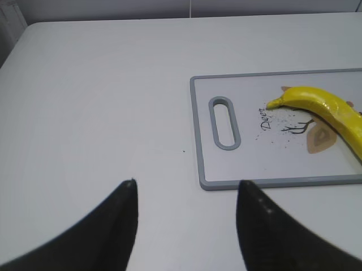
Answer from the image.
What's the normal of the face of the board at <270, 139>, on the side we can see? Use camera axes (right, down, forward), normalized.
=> (-0.05, -0.63, -0.78)
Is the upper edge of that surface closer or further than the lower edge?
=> Further.
